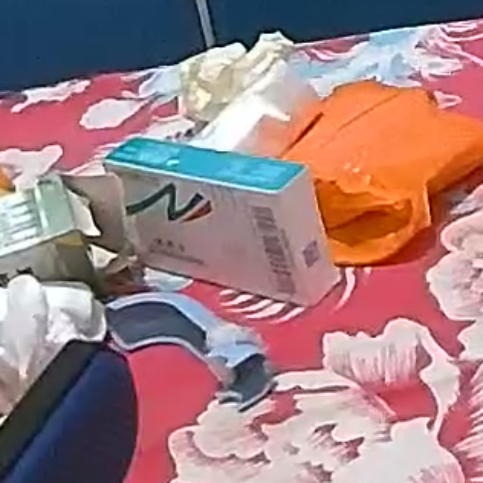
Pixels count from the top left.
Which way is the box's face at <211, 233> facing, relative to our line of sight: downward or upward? Downward
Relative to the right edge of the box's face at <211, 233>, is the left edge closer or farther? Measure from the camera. Farther
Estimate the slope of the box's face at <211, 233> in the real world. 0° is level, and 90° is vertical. 90 degrees
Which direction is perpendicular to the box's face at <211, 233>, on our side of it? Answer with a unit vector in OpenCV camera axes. x=-0.59, y=0.55, z=-0.59
